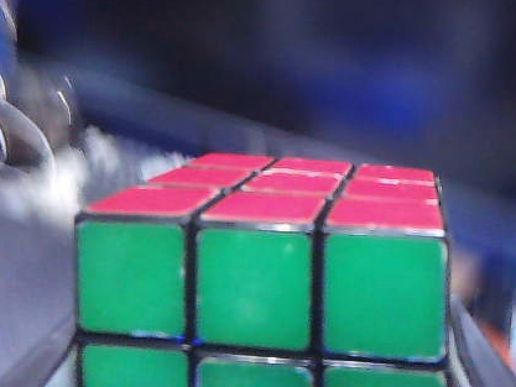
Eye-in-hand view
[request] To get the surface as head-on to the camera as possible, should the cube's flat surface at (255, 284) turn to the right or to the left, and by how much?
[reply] Turn it right by 15 degrees
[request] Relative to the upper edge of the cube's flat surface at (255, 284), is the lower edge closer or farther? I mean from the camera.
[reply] Farther
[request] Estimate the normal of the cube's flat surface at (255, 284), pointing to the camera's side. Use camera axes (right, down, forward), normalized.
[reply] x=-0.24, y=0.28, z=-0.93
